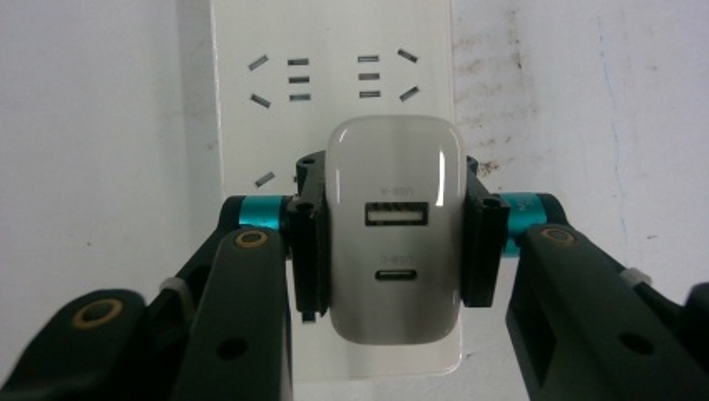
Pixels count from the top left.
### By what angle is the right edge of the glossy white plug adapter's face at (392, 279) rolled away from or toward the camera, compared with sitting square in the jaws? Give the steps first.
Normal (right, down, forward): [-0.03, 0.23, -0.97]
Line between the fingertips: [1.00, 0.01, 0.01]
Result: toward the camera by 2°

